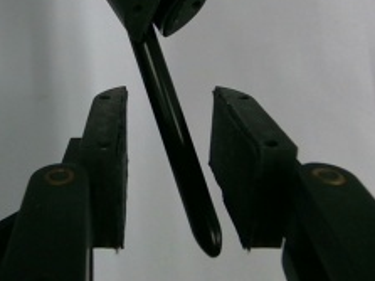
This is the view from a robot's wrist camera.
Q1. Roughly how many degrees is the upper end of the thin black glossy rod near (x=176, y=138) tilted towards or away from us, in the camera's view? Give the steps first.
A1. Ends: upper (x=140, y=31); lower (x=215, y=256)
Axis, lower to upper (right, down, forward): (-0.31, -0.95, 0.02)
Result: away by 2 deg

